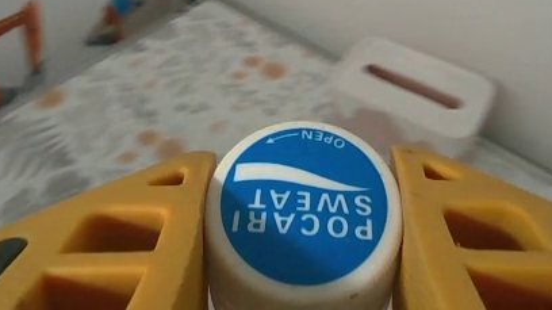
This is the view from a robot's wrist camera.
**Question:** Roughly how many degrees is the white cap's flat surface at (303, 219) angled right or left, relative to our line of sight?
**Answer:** 2° right.

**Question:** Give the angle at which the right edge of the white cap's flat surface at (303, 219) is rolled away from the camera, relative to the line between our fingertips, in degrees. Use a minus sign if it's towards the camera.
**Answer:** 2

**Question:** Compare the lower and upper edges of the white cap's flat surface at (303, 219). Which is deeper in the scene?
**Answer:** Upper.

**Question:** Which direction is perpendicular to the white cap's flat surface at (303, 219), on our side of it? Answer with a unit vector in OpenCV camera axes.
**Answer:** x=0.00, y=-0.59, z=-0.81

